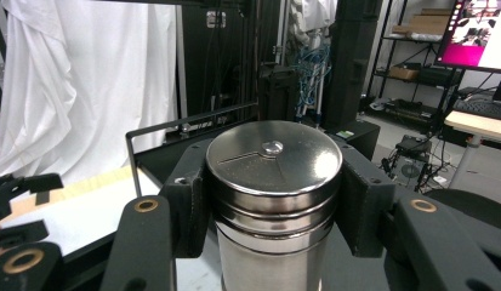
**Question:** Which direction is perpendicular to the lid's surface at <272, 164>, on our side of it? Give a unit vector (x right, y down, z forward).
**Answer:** (-0.01, -0.86, -0.52)

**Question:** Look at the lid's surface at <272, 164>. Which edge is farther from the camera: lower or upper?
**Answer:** Upper.

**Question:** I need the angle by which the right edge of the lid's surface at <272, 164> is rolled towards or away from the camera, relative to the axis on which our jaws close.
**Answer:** 2 deg towards.

